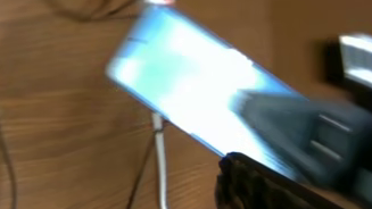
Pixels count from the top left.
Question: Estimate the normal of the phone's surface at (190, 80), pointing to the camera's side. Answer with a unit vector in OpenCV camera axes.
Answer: [0.44, 0.06, -0.90]

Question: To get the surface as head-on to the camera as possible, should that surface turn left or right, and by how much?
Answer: Turn it 27 degrees left.

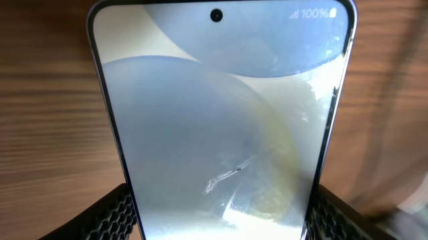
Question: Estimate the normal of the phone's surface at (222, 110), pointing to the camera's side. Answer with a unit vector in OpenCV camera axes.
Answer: [-0.04, 0.42, -0.91]

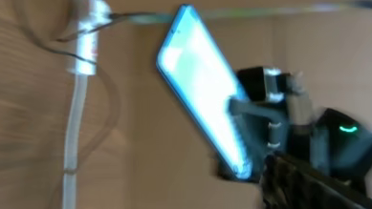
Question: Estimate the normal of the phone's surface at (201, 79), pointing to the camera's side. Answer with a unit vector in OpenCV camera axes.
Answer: [0.84, -0.03, -0.54]

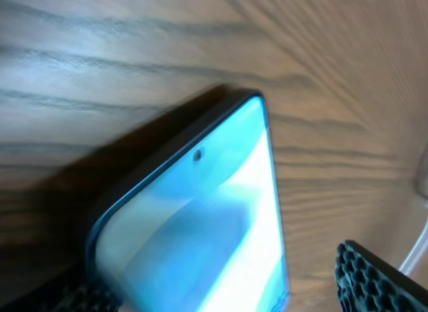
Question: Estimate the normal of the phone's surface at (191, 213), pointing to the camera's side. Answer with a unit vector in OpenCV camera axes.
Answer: [0.71, 0.23, -0.67]

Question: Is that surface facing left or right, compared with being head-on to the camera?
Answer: Right.

